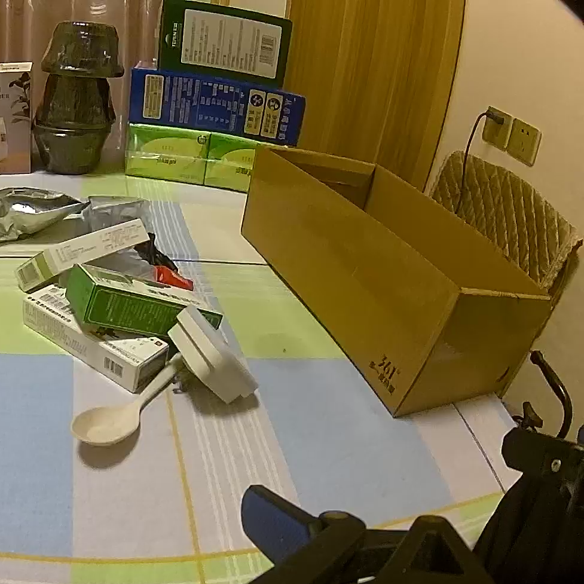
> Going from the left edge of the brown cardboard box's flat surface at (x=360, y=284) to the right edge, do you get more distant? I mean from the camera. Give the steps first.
Normal (right, down, forward): (-0.83, 0.06, -0.56)
Result: No.
